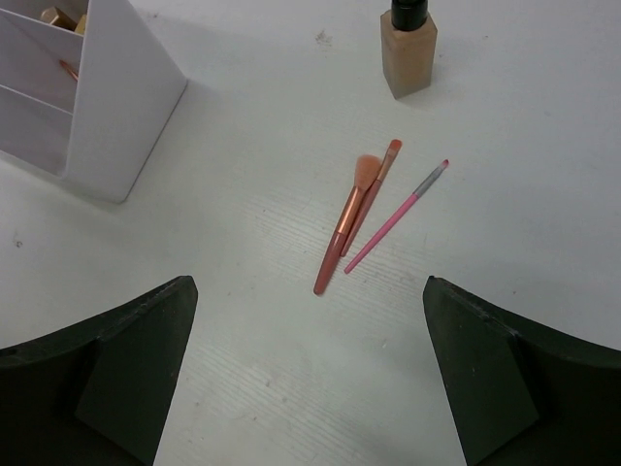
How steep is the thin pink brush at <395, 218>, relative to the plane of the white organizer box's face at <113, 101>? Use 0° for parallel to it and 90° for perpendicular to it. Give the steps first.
Ends: lower <345, 272>; upper <447, 160>
Axis, upper to lower (right, down, forward): x=-0.68, y=0.73, z=-0.02
Other normal: x=0.90, y=0.37, z=-0.24
Result: 19 deg
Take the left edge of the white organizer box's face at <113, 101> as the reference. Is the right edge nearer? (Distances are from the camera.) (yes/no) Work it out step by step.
Normal (right, down, forward): x=0.90, y=0.37, z=-0.24
Result: No
